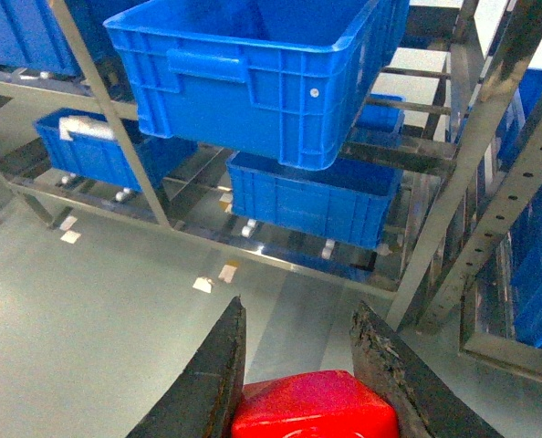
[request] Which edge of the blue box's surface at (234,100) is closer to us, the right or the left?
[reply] Right.
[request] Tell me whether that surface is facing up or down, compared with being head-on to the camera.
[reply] Down.
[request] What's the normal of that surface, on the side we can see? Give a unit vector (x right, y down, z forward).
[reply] [-0.37, 0.68, -0.63]
